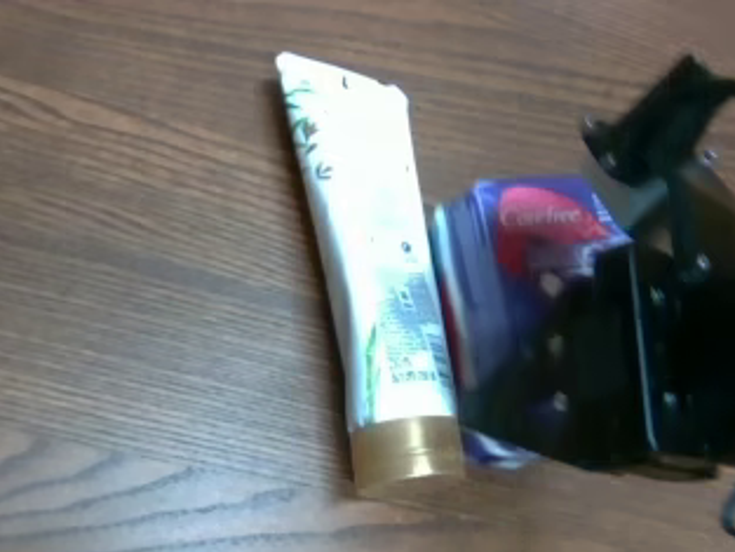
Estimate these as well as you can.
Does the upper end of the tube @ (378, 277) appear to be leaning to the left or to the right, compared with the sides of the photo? left
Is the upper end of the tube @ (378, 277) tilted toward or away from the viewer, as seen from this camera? away
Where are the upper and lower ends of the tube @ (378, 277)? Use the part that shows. (338, 40) and (415, 493)
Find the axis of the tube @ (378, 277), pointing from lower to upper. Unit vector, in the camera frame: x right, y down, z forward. x=-0.16, y=-0.88, z=0.44
